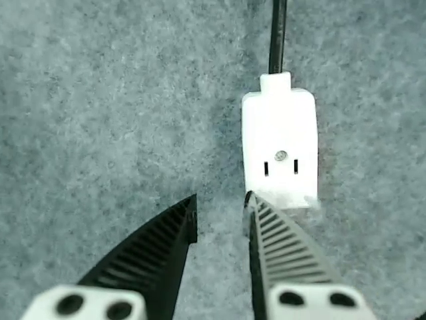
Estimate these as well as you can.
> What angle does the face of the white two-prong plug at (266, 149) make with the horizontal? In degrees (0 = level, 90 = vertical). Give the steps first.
Normal (right, down, forward): (-0.11, 0.34, -0.93)
Up: (-0.09, 0.33, -0.94)
Result: 1 degree.
